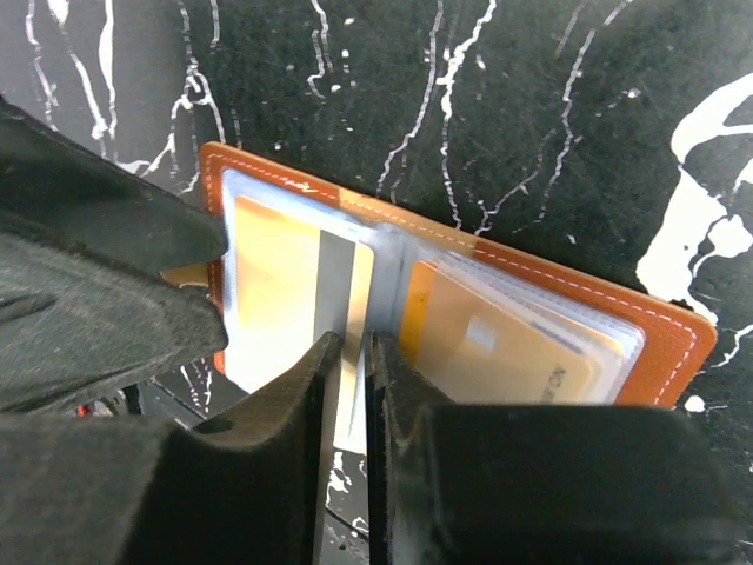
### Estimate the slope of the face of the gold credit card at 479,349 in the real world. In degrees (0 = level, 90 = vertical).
7°.

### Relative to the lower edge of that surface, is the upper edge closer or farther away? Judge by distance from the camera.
Closer.

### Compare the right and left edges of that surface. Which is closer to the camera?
Right.

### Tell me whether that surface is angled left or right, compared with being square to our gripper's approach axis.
Left.

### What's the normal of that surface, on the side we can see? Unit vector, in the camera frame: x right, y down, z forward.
x=-0.54, y=0.29, z=-0.79

